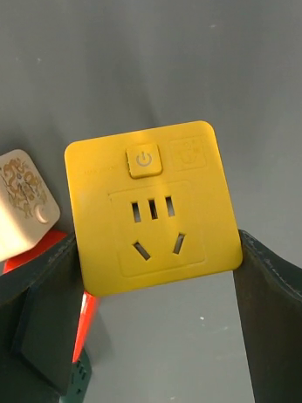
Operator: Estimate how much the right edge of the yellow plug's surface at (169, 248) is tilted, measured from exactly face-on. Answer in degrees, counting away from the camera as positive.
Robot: 5
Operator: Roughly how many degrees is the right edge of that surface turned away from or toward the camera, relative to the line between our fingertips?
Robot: 4 degrees away.
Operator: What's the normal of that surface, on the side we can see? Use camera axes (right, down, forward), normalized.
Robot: x=0.03, y=-0.19, z=-0.98
